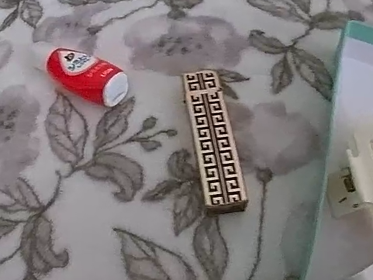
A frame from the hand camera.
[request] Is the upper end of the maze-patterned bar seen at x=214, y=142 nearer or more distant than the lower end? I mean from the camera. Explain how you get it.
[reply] Ends: upper x=198, y=70; lower x=229, y=214
Axis, lower to upper (right, down, forward): x=-0.15, y=-0.87, z=0.47
Result: More distant
